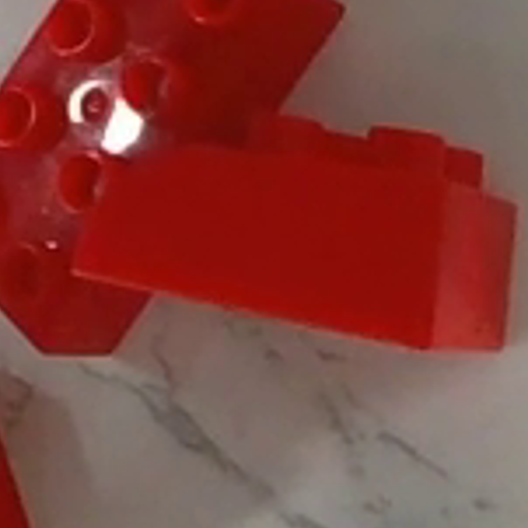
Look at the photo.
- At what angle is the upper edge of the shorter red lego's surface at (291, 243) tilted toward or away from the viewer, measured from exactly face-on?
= away from the viewer by 4 degrees
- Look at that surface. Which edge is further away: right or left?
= the left edge
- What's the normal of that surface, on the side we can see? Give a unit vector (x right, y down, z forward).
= (-0.39, -0.05, -0.92)
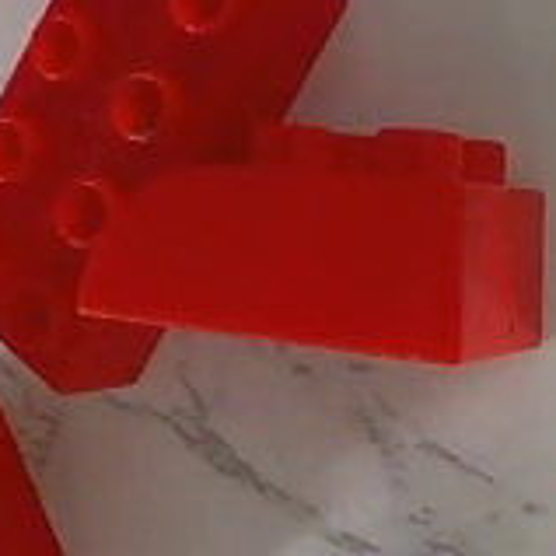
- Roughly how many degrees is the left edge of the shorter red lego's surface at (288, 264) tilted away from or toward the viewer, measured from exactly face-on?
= away from the viewer by 24 degrees
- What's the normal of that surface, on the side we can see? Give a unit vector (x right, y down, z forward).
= (-0.42, 0.02, -0.91)
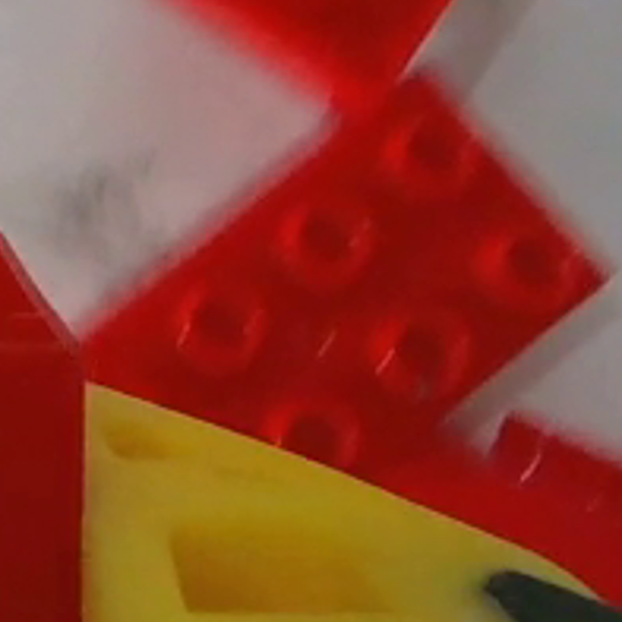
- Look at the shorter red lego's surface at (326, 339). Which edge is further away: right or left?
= the right edge
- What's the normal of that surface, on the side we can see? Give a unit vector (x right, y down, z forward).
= (0.25, 0.08, -0.96)
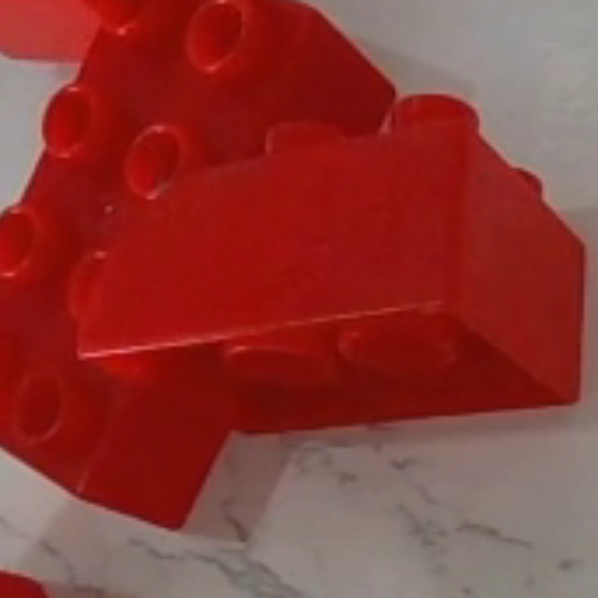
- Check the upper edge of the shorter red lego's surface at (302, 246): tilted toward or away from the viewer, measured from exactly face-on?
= away from the viewer
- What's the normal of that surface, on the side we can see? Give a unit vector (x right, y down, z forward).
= (-0.54, -0.34, -0.77)
